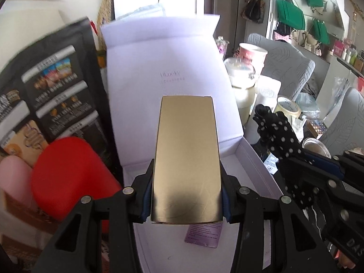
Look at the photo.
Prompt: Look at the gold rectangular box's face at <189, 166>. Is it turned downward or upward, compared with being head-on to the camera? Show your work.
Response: Normal (right, down, forward): (0.00, -0.45, -0.90)
Result: upward

